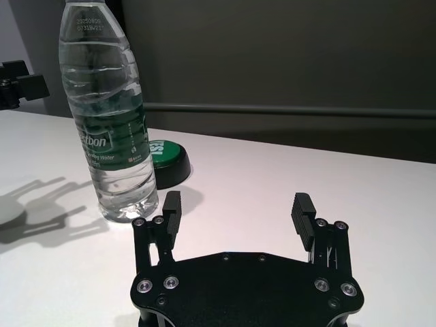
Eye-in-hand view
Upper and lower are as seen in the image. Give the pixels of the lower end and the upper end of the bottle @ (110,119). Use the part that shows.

(132,220) and (85,0)

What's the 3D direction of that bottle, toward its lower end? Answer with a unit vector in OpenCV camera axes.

[0.01, 0.88, 0.48]

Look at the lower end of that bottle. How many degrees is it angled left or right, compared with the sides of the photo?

12° right

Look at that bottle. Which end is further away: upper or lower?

the lower end

